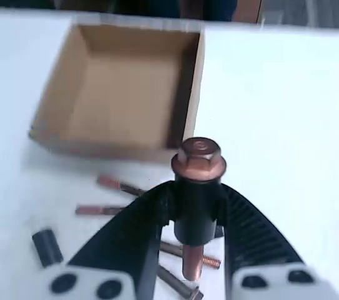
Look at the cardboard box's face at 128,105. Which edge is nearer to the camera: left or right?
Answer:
Right
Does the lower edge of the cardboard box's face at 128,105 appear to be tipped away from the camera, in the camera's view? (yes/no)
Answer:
No
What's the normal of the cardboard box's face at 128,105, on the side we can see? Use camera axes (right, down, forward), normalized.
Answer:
x=-0.14, y=-0.40, z=-0.91
